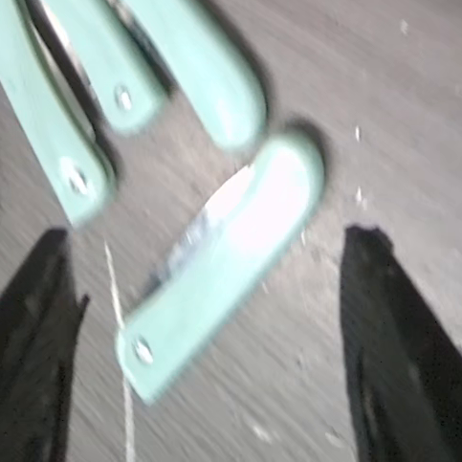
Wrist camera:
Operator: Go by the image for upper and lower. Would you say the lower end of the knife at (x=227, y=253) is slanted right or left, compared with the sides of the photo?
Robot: left
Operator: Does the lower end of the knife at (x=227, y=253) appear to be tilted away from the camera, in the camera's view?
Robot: yes
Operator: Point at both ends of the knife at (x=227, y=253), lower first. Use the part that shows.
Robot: (x=127, y=380) and (x=314, y=143)
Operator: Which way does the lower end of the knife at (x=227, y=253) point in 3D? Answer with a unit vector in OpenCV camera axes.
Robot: x=-0.57, y=0.62, z=0.54
